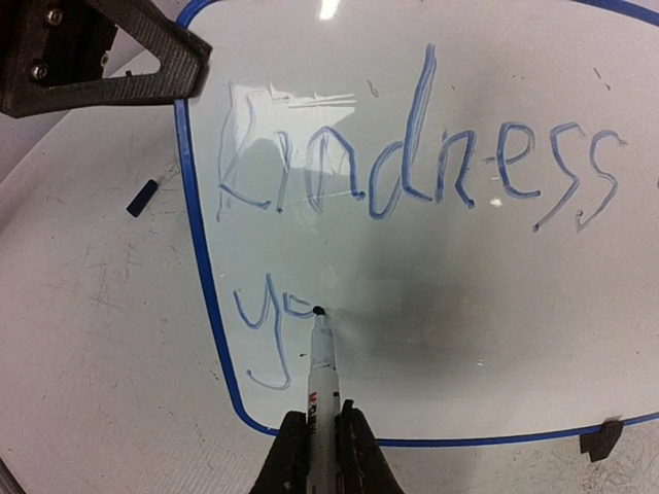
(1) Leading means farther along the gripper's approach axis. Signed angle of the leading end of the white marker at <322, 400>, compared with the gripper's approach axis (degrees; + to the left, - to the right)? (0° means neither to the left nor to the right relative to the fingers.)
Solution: 0
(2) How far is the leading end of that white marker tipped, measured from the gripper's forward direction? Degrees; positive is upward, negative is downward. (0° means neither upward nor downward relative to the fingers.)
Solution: -5
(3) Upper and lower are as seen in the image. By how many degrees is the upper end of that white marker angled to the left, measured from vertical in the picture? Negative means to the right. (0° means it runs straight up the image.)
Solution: 0
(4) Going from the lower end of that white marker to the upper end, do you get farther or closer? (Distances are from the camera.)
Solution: farther
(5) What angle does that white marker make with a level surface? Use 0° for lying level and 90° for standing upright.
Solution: 35°
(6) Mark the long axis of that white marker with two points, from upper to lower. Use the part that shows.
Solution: <322, 307> and <323, 493>
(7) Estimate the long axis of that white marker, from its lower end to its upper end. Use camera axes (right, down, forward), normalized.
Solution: [-0.02, -0.36, 0.93]
